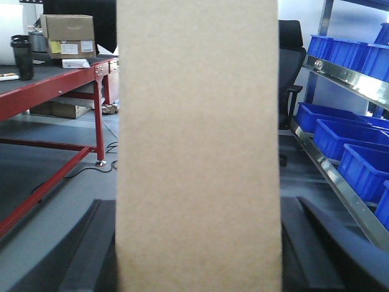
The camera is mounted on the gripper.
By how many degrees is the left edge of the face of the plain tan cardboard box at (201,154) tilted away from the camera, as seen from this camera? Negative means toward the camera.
-2
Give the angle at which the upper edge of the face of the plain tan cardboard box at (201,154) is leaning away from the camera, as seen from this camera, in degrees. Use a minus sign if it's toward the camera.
0
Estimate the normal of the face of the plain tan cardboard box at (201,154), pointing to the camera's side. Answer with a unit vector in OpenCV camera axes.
x=0.02, y=-0.02, z=-1.00
